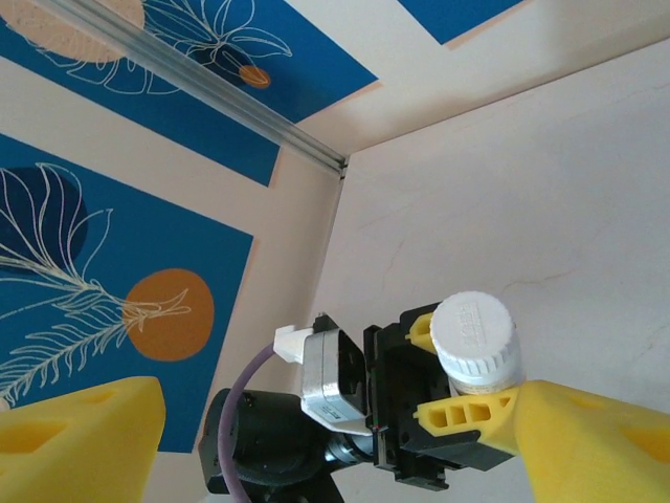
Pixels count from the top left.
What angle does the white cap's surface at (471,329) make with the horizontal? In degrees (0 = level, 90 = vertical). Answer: 29°.
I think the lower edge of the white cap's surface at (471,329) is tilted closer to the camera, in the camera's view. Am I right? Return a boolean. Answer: True
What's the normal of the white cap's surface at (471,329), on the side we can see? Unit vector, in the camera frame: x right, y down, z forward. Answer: x=-0.34, y=-0.58, z=-0.75
